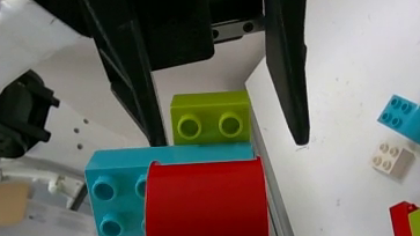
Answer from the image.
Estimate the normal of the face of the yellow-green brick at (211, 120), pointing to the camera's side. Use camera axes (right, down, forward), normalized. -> [-0.07, 0.11, -0.99]
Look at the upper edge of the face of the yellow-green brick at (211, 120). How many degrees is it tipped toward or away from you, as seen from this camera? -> 7° toward
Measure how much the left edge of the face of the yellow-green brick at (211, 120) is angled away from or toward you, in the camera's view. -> 4° away
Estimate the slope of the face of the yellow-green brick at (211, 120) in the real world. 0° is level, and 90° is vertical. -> 66°
